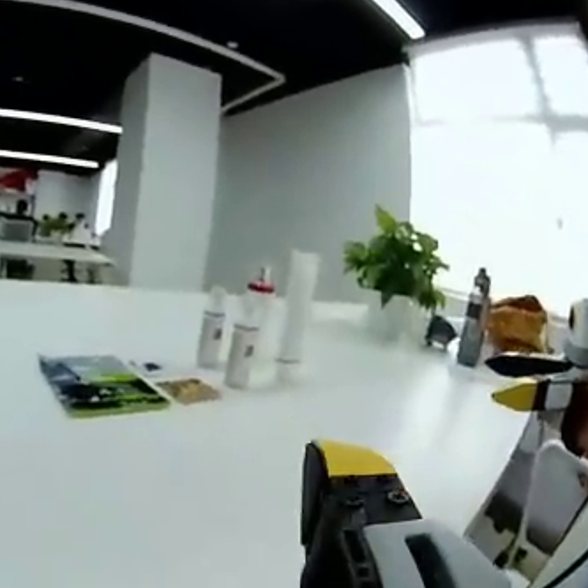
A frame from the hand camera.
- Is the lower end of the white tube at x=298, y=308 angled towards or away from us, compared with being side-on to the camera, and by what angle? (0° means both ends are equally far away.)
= Away from us by 5 degrees
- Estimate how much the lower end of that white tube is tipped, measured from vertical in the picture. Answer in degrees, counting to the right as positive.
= -9
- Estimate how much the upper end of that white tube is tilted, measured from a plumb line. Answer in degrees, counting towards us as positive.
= -2
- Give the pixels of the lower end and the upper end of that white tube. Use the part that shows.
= x=287, y=364 and x=305, y=252
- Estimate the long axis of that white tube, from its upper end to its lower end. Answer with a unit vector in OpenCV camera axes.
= x=-0.15, y=0.99, z=0.05
